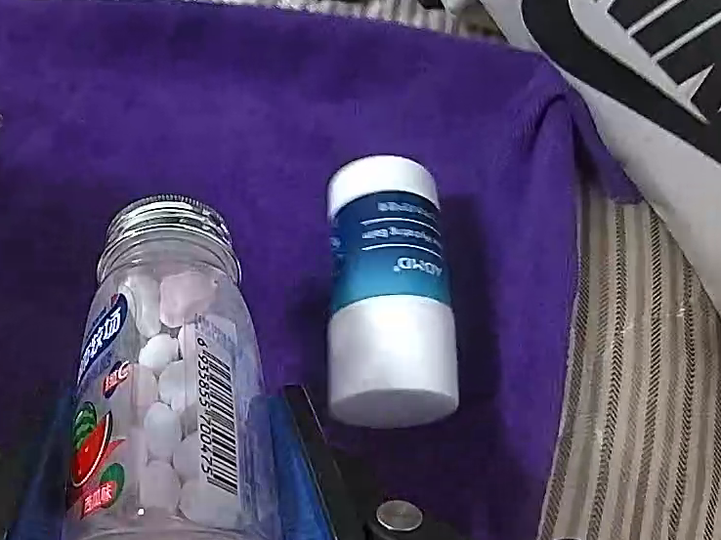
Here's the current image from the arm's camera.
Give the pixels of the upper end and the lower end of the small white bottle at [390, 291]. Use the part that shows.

[378, 155] and [394, 427]

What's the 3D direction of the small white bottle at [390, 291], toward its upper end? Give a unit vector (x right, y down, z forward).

(-0.04, -0.87, 0.48)

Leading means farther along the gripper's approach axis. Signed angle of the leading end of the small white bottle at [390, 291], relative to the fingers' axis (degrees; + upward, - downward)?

45

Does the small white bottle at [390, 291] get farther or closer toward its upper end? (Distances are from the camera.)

Farther.

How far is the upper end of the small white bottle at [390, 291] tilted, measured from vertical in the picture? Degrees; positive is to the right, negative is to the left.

-3

